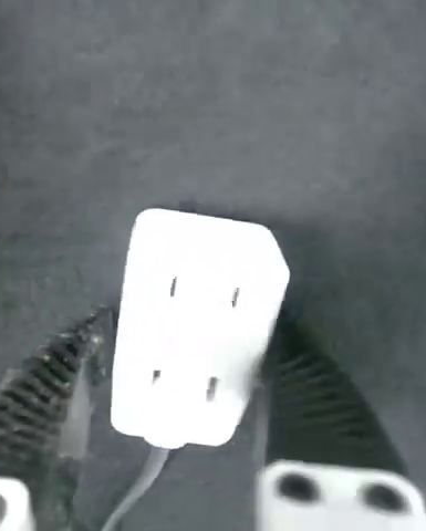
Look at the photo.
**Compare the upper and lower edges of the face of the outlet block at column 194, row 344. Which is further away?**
lower

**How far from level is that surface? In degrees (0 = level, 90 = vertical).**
2 degrees

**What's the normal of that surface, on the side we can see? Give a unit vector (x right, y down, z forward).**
[0.07, 0.46, -0.88]

